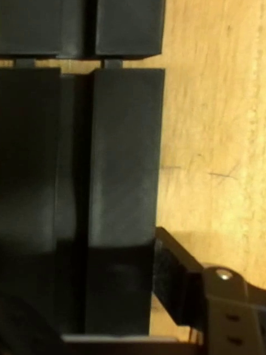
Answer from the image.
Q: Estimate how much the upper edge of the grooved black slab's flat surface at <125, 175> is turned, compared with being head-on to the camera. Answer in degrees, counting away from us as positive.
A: -5
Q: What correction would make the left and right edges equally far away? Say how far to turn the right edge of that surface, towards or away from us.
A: turn it 21 degrees towards us
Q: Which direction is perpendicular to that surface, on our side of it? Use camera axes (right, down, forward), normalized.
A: x=0.38, y=0.08, z=-0.92
